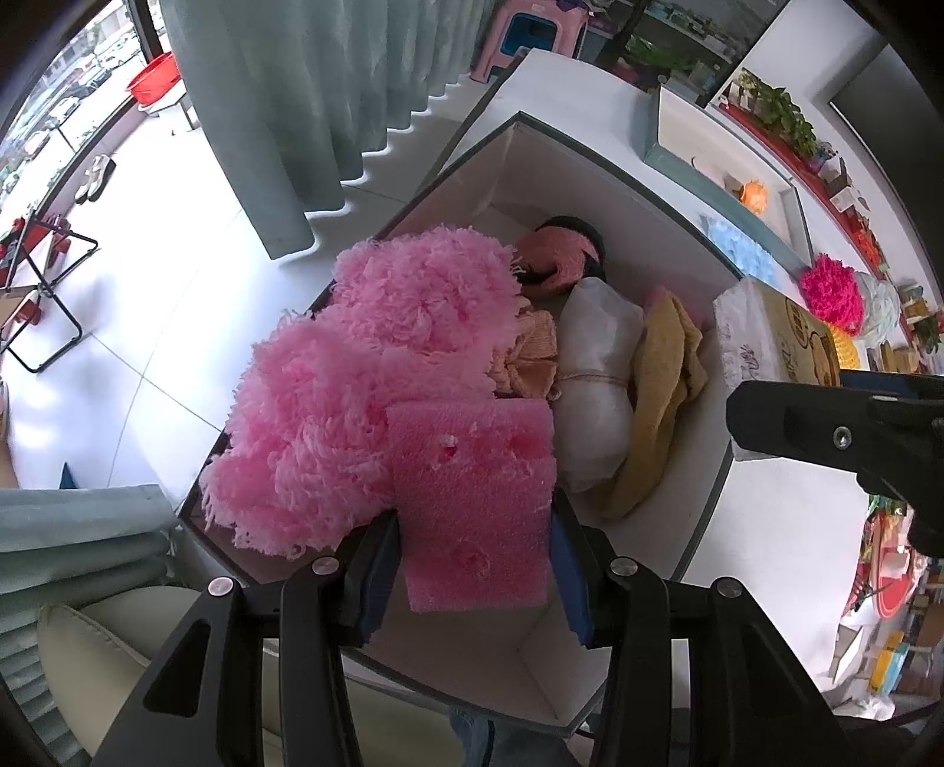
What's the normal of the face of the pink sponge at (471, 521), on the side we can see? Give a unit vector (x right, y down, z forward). [0.04, 0.03, -1.00]
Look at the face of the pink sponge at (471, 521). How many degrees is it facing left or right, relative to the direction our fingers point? 2 degrees right
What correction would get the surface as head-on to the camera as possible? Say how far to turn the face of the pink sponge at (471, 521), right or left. turn it 3 degrees left
